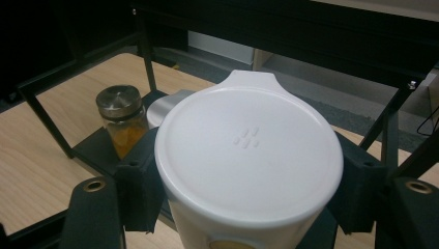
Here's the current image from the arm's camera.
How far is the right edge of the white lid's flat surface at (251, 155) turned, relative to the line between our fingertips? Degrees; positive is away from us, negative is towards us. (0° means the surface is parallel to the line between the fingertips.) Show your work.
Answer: Normal (right, down, forward): [0.04, -0.68, -0.73]
Line between the fingertips: [1.00, 0.01, 0.01]
Result: 2
